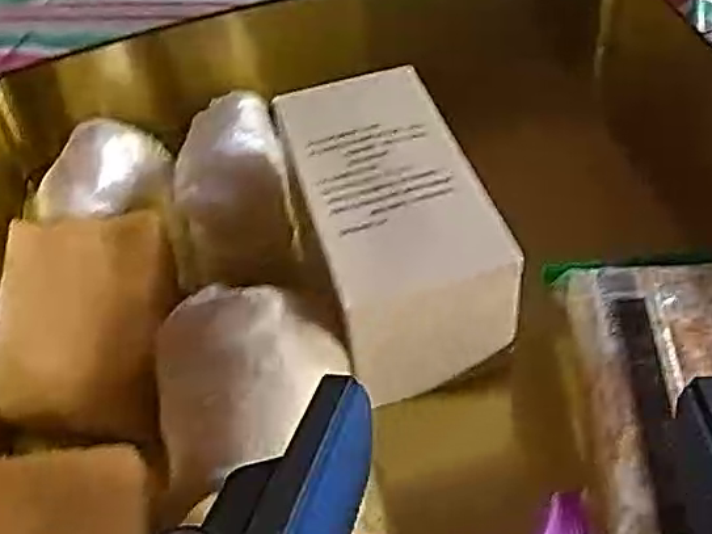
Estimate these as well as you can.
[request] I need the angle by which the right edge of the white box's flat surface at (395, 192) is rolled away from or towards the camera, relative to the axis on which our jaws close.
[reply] away from the camera by 3 deg
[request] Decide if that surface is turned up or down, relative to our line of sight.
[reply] up
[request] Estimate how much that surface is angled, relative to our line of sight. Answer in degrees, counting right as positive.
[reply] -4
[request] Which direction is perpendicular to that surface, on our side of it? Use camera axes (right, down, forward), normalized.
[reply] x=-0.09, y=-0.64, z=-0.76
